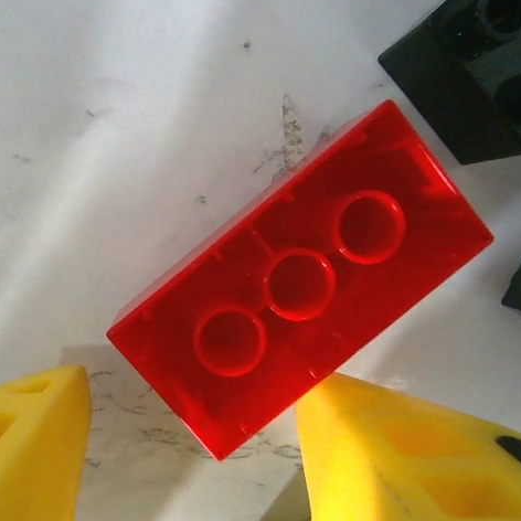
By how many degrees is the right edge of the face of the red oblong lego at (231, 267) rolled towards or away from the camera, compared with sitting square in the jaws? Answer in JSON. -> {"direction": "away", "degrees": 3}
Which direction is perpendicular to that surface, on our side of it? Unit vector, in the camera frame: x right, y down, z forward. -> [0.19, 0.10, -0.98]
